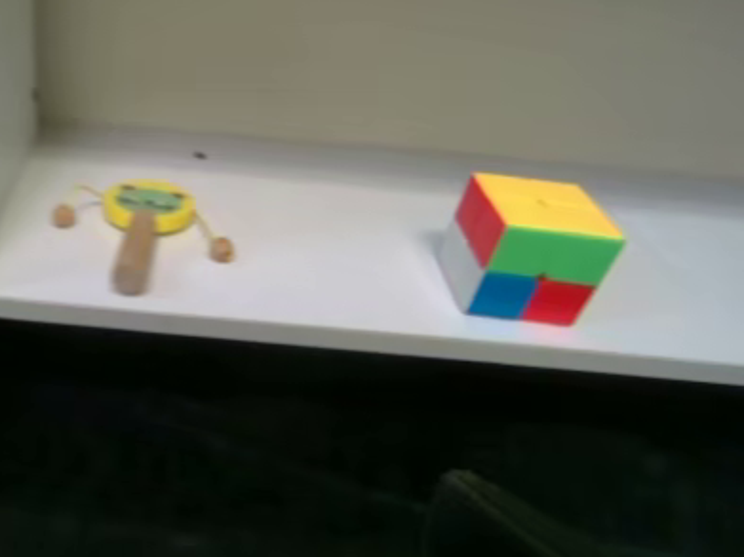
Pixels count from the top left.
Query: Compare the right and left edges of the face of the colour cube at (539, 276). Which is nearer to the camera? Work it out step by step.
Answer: Normal (right, down, forward): (0.12, 0.60, -0.79)
Result: left
